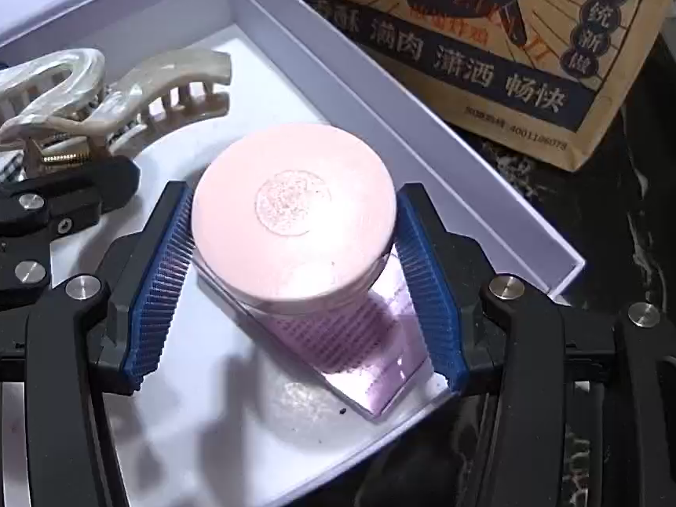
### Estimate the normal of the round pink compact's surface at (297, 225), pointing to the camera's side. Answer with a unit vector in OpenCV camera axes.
[-0.02, -0.35, -0.94]

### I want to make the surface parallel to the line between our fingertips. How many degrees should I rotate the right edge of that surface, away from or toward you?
turn it 6 degrees away from me

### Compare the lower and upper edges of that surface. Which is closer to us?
lower

